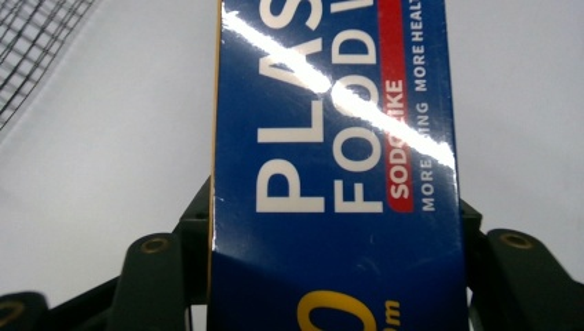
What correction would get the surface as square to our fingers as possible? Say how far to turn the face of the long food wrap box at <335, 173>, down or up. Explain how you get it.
Normal (right, down, forward): (-0.08, -0.15, -0.99)
Fingers: (-0.01, -0.31, 0.95)
Result: turn it 27° down
